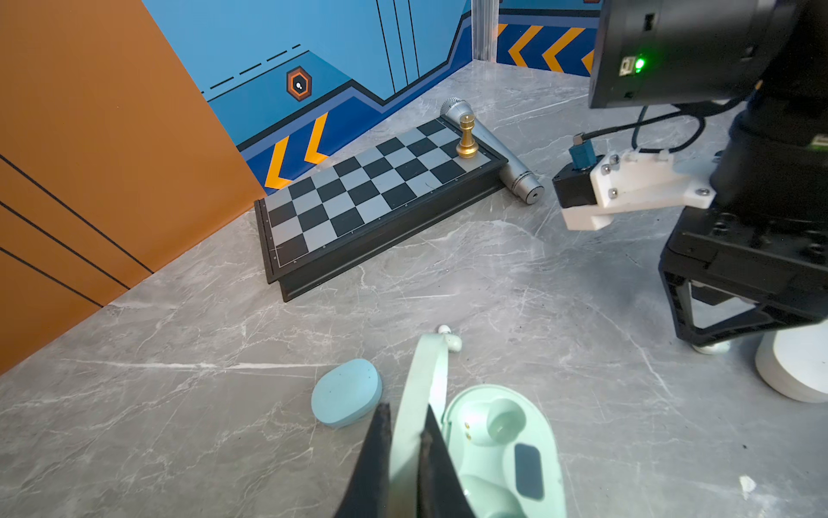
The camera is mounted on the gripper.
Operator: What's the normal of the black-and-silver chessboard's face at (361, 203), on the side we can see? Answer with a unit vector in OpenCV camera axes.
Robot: x=-0.16, y=-0.62, z=-0.77
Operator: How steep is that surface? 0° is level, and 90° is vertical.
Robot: 0°
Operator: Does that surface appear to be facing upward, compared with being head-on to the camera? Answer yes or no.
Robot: yes
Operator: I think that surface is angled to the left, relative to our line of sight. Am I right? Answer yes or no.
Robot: yes
